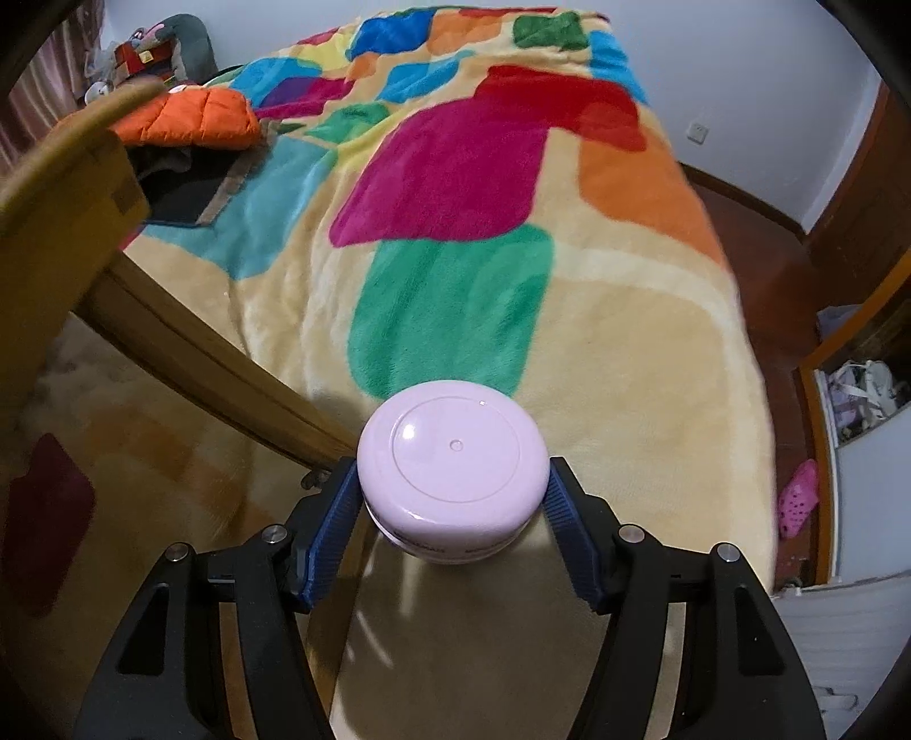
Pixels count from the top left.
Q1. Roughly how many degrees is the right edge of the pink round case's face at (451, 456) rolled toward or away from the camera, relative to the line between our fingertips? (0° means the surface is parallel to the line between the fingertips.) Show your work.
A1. Normal (right, down, forward): [0.06, -0.59, -0.80]
Line between the fingertips: [1.00, 0.00, 0.02]
Result: away from the camera by 2 deg

